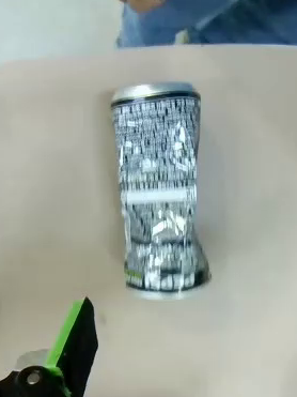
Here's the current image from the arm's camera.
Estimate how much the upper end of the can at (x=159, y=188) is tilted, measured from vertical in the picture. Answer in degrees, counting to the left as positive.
4
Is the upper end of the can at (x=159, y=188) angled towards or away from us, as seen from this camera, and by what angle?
6° towards
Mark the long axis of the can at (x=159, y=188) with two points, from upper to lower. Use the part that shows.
(x=152, y=83) and (x=167, y=292)
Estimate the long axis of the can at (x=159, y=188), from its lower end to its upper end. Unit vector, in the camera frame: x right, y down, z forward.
[-0.08, -0.99, -0.13]
